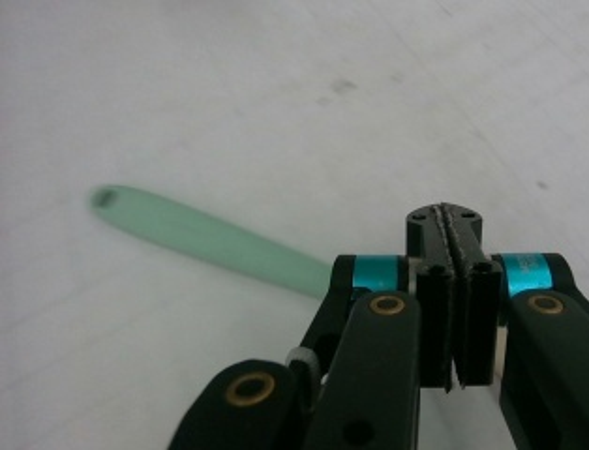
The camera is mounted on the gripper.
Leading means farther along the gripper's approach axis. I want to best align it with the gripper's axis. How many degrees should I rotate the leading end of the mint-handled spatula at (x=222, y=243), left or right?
Turn it 71° right

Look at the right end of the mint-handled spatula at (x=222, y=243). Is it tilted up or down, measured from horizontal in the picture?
Down

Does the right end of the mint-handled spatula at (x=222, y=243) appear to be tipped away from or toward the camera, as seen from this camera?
Toward

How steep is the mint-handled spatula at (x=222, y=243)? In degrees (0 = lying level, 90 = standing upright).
0°

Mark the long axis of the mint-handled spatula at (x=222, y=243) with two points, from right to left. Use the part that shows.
(x=329, y=283) and (x=93, y=194)

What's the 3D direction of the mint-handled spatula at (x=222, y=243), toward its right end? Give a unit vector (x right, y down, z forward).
(0.84, 0.30, -0.45)

